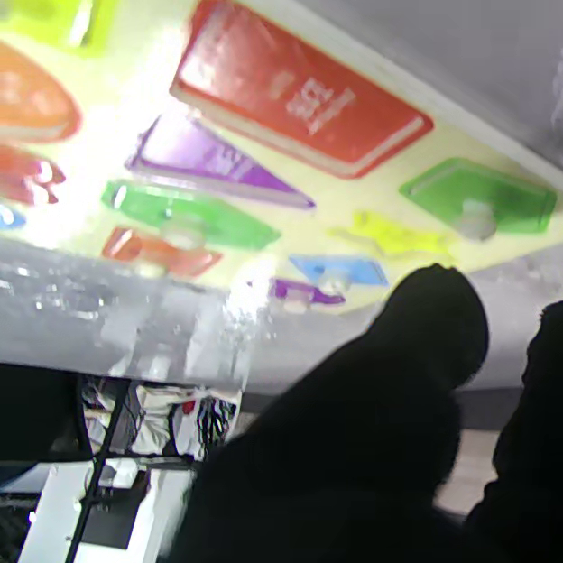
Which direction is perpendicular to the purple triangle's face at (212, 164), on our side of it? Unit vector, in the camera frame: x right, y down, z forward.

[-0.19, 0.94, -0.27]

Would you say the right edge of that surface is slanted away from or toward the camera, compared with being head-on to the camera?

Toward.

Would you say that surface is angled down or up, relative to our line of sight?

Down.

